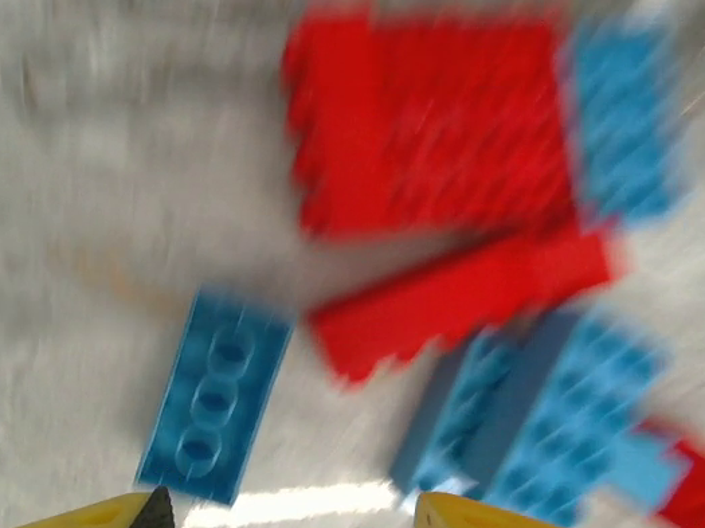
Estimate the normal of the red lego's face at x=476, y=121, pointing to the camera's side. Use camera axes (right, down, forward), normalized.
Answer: x=0.28, y=-0.03, z=-0.96
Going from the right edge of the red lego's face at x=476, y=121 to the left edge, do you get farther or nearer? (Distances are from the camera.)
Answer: Nearer.
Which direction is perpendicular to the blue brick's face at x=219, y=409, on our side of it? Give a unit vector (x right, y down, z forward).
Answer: x=0.22, y=-0.01, z=-0.98
